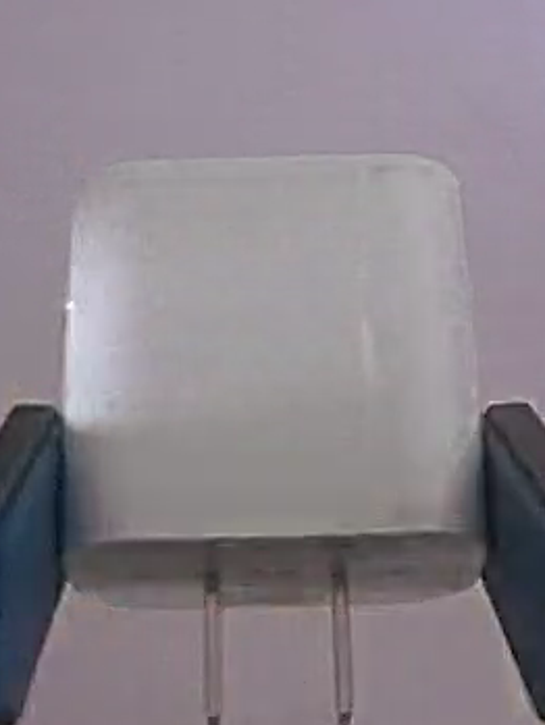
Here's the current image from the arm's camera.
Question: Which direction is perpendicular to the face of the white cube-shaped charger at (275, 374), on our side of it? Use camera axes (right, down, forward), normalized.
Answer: x=-0.03, y=-0.45, z=-0.89

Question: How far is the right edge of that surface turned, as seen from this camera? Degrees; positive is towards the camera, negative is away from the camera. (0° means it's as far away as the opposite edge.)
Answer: 2

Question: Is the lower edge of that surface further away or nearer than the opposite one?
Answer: Nearer.

